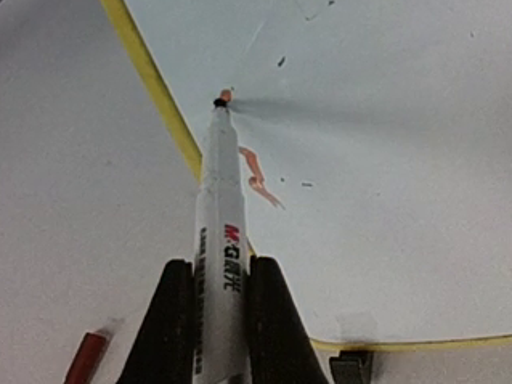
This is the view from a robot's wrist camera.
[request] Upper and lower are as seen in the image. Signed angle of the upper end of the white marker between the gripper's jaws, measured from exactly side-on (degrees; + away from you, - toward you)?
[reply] 48
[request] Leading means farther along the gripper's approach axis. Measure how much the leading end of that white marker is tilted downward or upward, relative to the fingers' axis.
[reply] 5 deg down
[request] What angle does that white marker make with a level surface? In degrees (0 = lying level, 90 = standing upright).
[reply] 23 deg
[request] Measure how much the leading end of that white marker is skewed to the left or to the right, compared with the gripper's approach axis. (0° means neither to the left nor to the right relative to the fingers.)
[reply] 0 deg
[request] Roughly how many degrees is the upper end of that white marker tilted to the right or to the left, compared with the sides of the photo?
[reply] 0 deg
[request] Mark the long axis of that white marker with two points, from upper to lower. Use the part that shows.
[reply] [220, 93] and [222, 383]
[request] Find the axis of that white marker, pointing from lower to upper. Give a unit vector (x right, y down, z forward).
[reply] x=-0.06, y=-0.66, z=0.75
